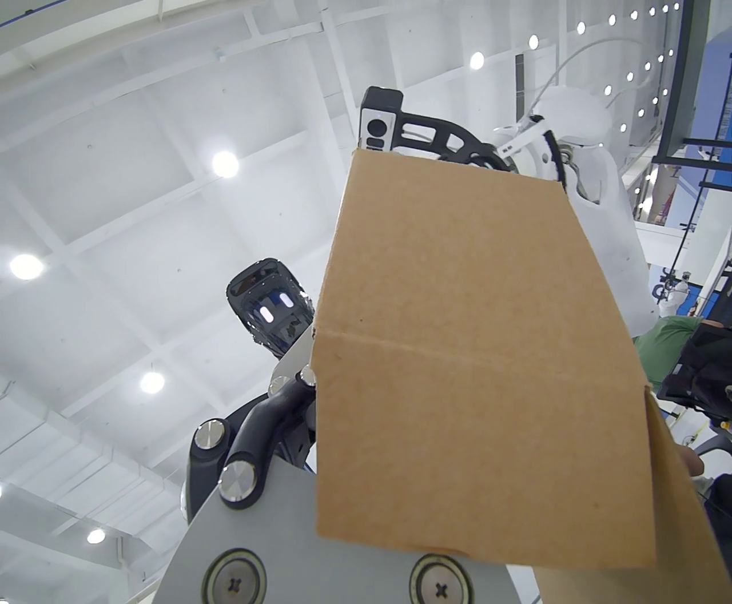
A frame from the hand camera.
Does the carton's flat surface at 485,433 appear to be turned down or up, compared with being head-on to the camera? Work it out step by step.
Normal (right, down, forward): (0.01, 0.11, -0.99)
Result: Down
